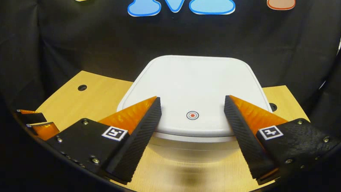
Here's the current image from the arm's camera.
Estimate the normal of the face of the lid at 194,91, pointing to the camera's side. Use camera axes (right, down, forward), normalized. x=-0.09, y=-0.68, z=-0.73
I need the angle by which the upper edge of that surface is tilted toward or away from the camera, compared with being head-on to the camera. away by 45°
